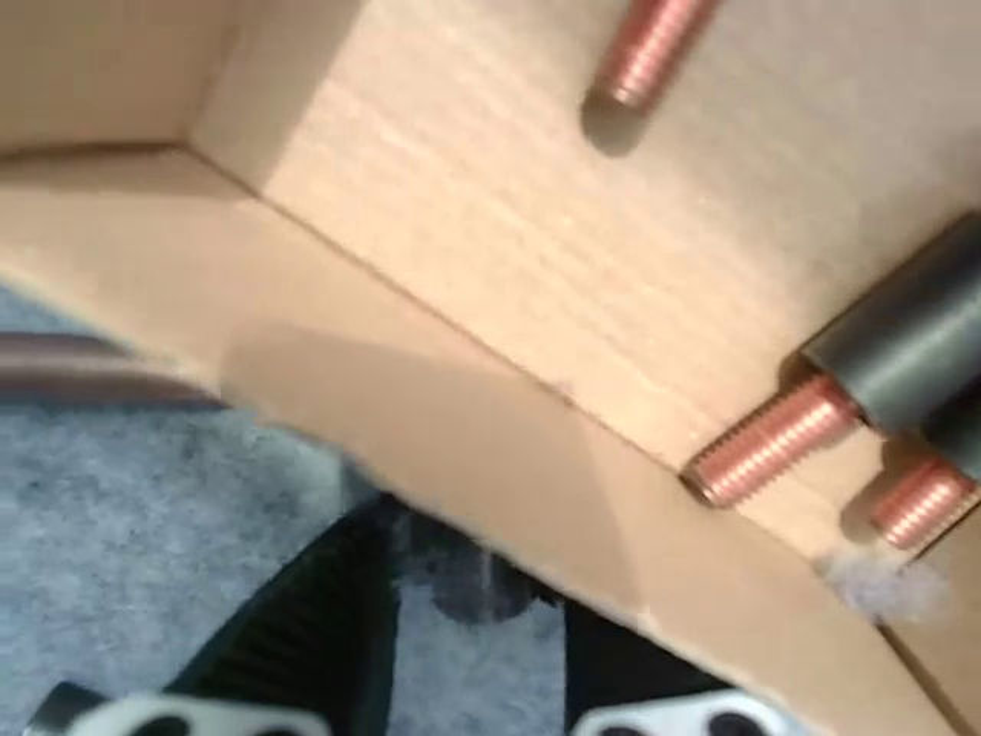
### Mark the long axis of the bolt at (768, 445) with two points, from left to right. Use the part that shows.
(695, 493) and (846, 393)

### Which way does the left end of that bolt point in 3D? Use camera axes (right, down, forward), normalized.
[-0.75, 0.60, 0.28]

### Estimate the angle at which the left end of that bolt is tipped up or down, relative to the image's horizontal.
down by 34°

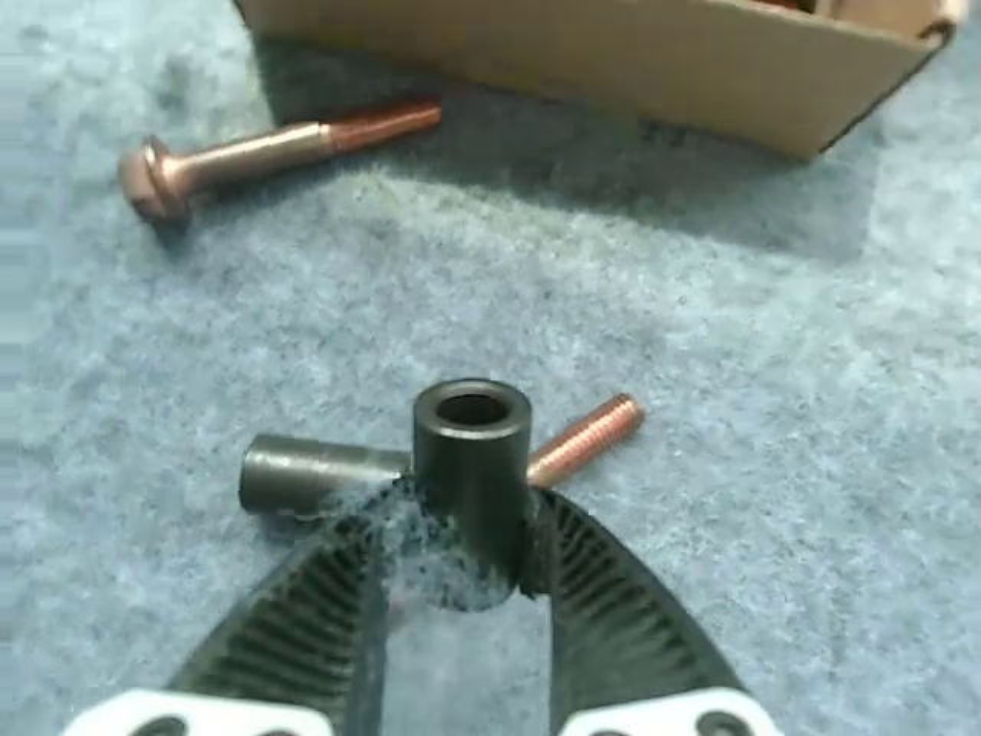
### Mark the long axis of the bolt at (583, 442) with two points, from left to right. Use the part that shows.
(530, 482) and (637, 402)

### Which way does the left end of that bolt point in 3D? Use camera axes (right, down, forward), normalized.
[-0.81, 0.56, -0.19]

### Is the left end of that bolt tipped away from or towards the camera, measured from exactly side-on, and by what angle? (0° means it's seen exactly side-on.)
towards the camera by 14°

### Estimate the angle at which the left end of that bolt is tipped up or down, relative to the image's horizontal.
down by 37°

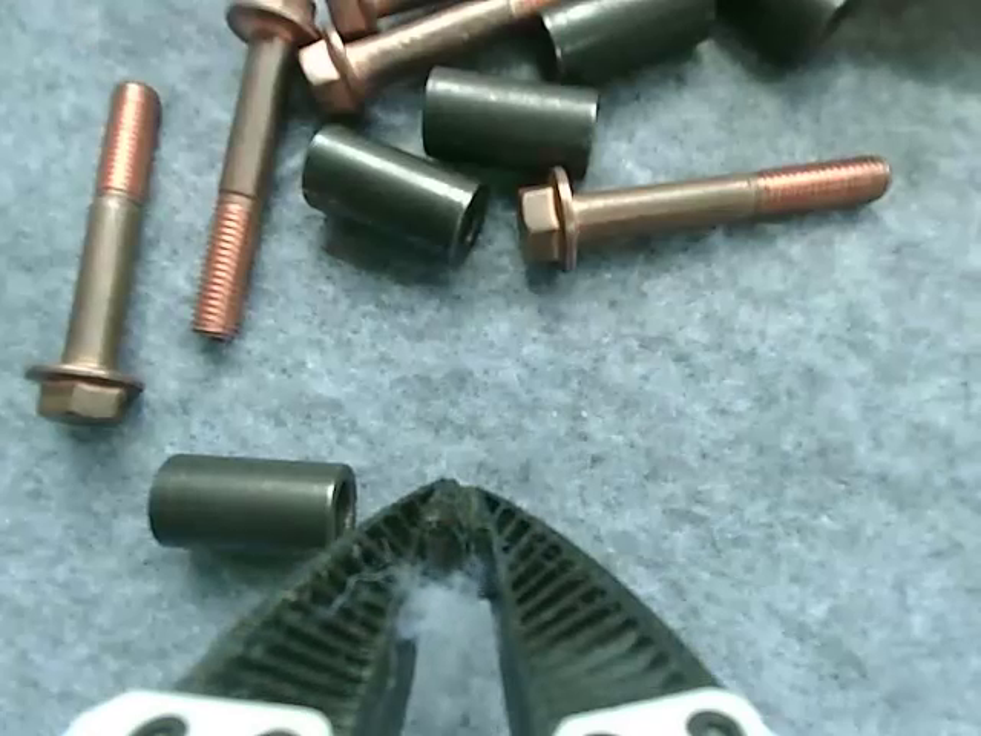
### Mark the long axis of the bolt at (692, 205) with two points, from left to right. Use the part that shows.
(520, 228) and (890, 177)

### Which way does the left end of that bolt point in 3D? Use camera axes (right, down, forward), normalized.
[-0.99, 0.15, -0.06]

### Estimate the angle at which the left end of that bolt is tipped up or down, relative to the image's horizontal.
down by 8°

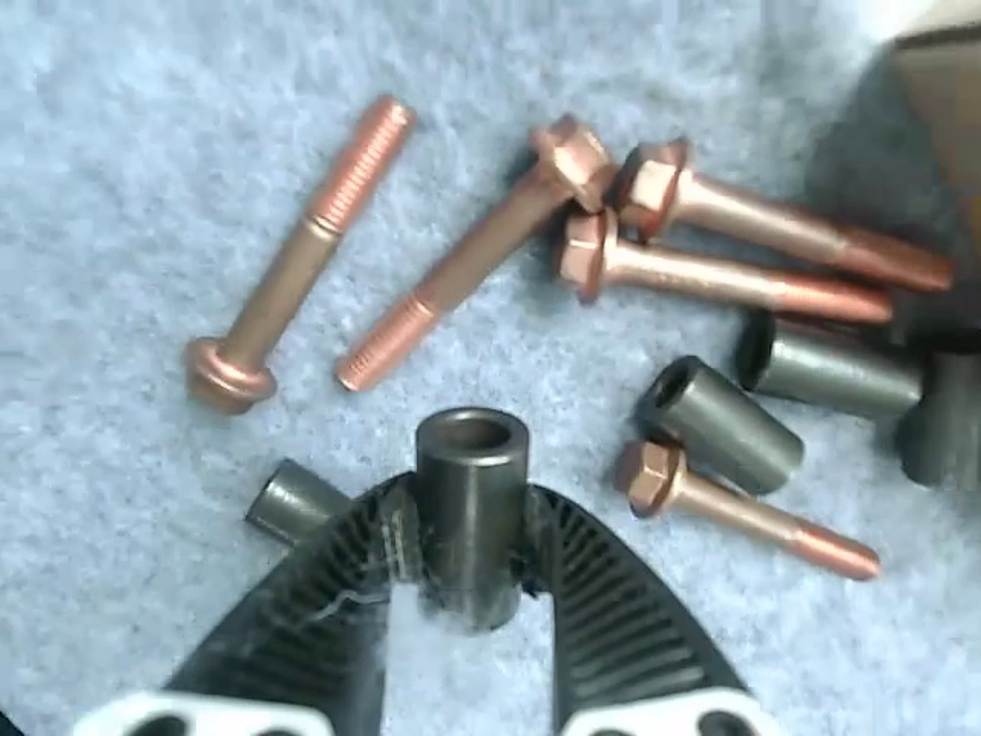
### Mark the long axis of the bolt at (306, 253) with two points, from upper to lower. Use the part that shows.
(402, 103) and (208, 404)

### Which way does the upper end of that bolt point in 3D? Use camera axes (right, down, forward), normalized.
[0.59, -0.77, -0.27]

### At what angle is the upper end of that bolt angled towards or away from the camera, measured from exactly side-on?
towards the camera by 17°

